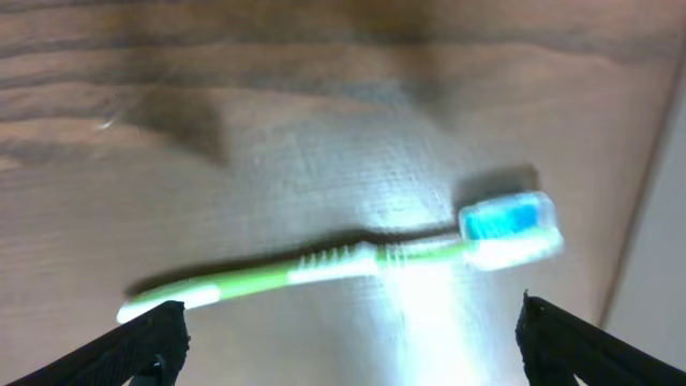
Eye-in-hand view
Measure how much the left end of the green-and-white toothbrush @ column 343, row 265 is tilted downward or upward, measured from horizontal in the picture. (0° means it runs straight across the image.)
9 degrees downward.
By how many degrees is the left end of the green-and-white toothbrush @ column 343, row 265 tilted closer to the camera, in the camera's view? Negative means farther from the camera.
-6
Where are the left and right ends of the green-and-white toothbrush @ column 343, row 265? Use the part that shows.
column 116, row 302 and column 560, row 229
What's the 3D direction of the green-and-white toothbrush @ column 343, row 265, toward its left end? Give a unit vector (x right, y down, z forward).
x=-0.98, y=0.17, z=0.04
